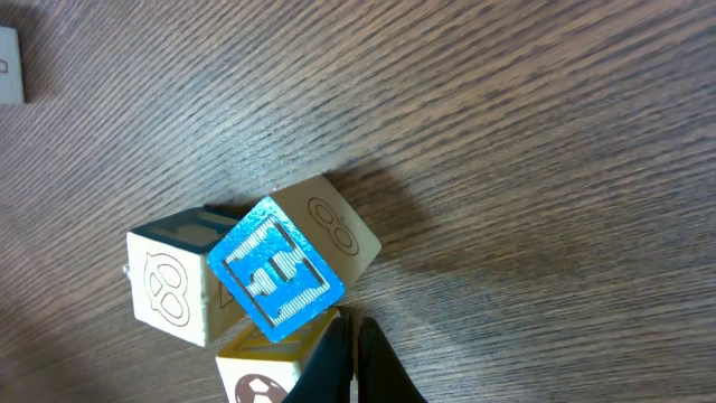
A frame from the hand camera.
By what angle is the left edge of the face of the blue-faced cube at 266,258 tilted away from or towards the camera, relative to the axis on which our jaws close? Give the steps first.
Normal (right, down, forward): (-0.35, 0.23, -0.91)
Line between the fingertips: (1.00, 0.01, 0.00)
Result: away by 20 degrees

